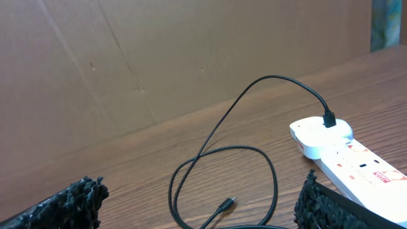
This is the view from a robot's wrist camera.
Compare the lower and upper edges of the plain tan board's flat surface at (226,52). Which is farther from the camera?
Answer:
lower
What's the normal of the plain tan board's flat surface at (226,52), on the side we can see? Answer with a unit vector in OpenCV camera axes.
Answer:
[0.03, 0.42, -0.91]
